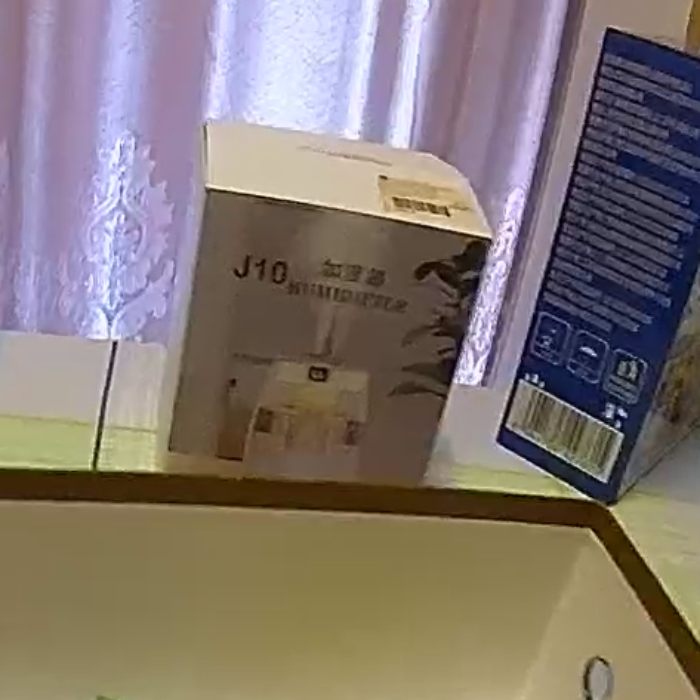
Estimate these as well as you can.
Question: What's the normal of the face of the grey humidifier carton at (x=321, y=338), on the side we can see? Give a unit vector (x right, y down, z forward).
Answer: (0.12, 0.43, -0.90)

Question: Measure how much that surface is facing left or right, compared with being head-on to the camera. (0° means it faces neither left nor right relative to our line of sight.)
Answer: Right by 6 degrees

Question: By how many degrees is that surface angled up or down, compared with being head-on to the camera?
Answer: Down by 25 degrees

